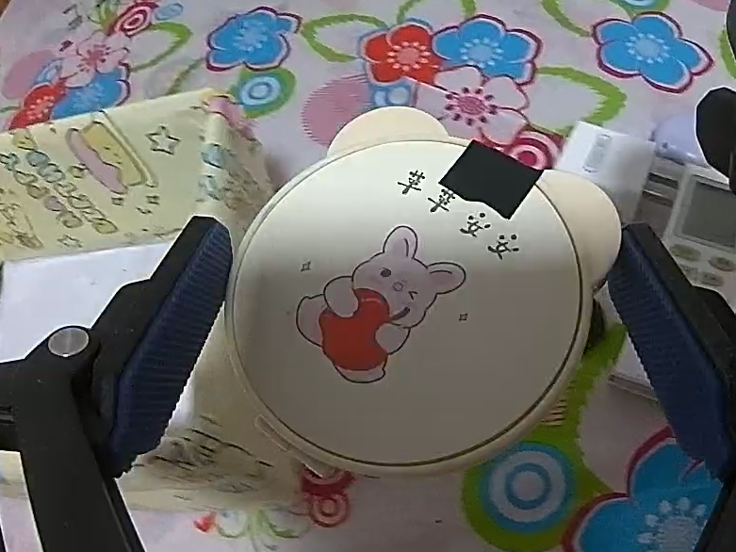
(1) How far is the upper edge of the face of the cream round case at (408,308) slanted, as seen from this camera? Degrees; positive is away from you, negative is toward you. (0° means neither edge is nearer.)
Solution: 18
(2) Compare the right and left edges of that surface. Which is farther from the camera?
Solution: The left edge
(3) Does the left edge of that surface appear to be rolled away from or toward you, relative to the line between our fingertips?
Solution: Away from me
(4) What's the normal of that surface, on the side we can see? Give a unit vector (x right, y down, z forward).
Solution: [-0.20, -0.36, -0.91]
